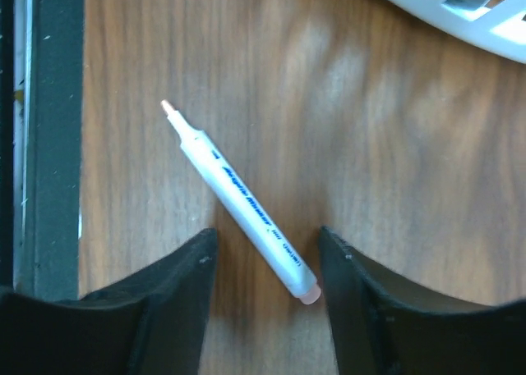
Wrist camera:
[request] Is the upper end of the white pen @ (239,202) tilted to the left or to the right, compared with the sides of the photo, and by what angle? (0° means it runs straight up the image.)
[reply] To the left by 37 degrees
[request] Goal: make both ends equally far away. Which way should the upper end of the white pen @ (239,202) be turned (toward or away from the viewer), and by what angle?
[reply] Turn it toward the viewer by 1 degree
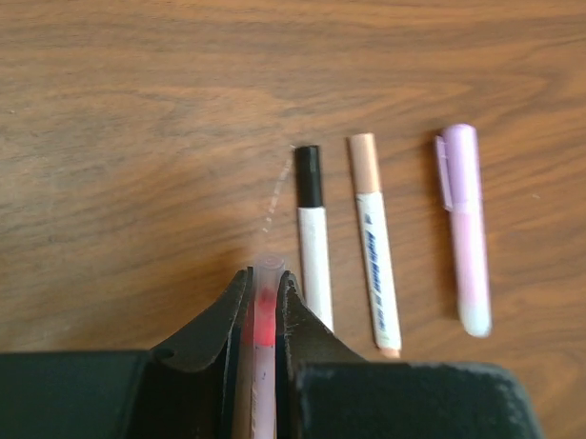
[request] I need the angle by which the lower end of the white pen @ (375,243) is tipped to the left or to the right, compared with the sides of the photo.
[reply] To the right by 8 degrees
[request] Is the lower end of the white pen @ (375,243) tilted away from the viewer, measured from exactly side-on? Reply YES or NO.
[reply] YES
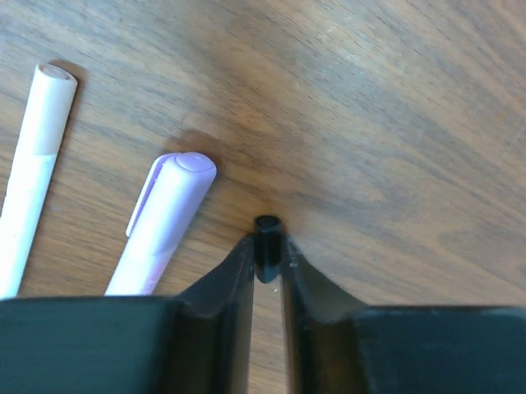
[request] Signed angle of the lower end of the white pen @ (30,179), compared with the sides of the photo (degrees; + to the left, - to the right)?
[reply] 13
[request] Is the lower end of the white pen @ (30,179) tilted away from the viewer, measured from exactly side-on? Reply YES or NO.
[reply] YES
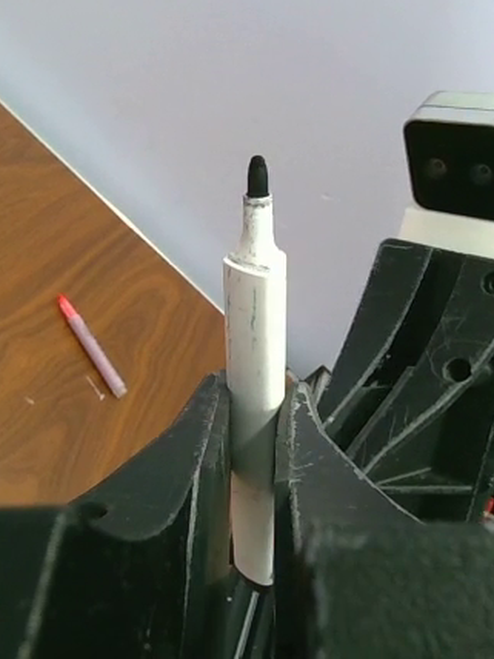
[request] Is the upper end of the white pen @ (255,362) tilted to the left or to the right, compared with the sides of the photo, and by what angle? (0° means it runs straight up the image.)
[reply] 0 degrees
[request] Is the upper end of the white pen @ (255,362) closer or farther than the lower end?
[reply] Closer
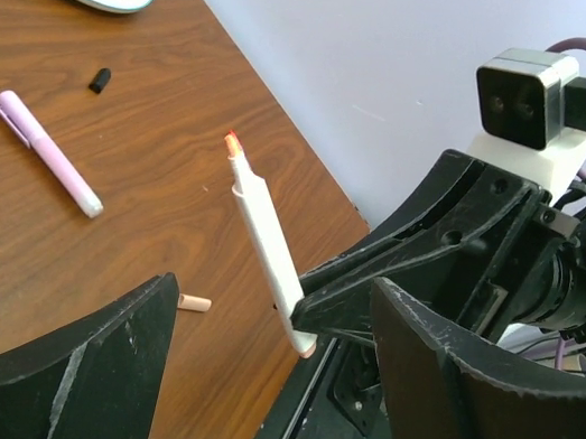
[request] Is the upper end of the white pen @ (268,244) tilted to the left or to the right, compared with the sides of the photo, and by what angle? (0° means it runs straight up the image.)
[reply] To the left by 18 degrees
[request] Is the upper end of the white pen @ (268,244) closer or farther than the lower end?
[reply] Closer
